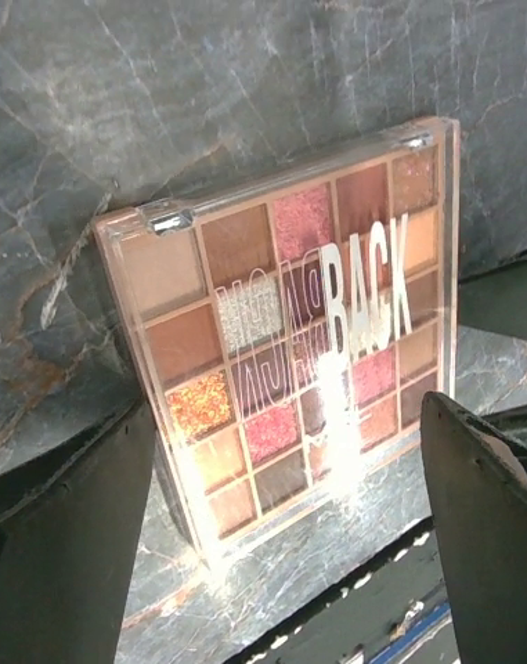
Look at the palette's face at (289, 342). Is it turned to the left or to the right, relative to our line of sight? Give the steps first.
Normal (right, down, forward): [0.52, 0.36, -0.77]
Result: to the right

